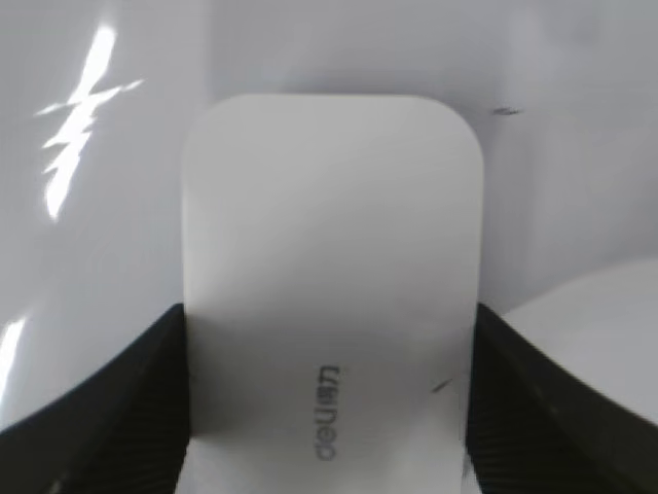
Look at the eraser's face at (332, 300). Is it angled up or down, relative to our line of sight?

down

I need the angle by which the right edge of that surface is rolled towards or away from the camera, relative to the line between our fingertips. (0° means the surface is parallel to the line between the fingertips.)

2° towards

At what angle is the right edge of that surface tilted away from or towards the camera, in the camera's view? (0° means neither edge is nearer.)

0°

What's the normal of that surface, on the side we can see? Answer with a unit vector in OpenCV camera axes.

[-0.01, 0.17, -0.98]

